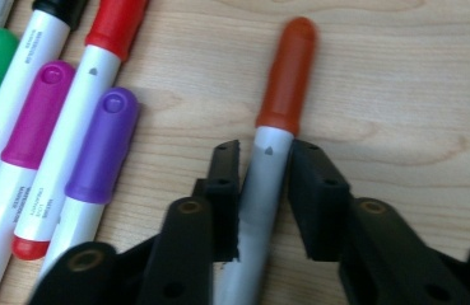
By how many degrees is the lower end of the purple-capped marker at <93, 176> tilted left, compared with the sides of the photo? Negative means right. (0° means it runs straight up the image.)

21

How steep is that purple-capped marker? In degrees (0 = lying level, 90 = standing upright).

0°

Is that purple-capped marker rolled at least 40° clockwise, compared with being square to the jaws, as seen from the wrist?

nope

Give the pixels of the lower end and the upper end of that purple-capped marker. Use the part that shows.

<55, 276> and <127, 89>

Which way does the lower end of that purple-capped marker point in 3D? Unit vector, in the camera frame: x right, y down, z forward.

(-0.33, 0.94, -0.09)

